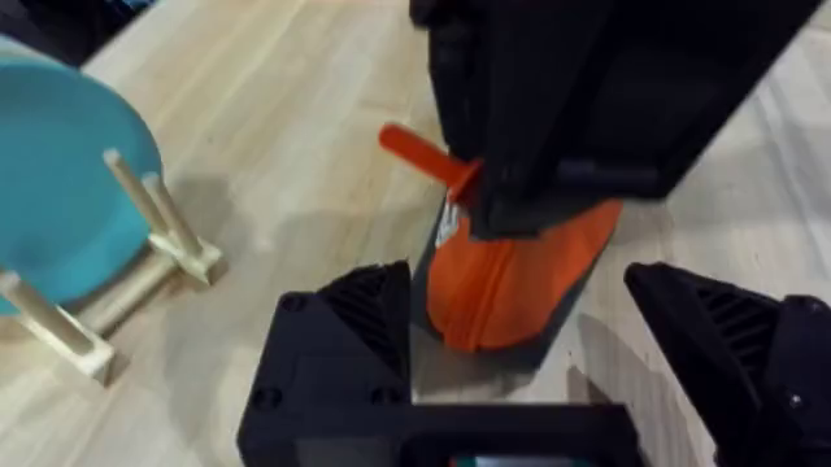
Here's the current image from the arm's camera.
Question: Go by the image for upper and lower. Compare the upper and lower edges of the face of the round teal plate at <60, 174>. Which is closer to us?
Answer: upper

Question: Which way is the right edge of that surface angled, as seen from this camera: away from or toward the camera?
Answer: away

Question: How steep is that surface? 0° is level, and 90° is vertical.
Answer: 81 degrees

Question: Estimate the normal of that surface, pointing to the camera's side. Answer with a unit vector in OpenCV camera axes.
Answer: (0.80, 0.38, -0.46)

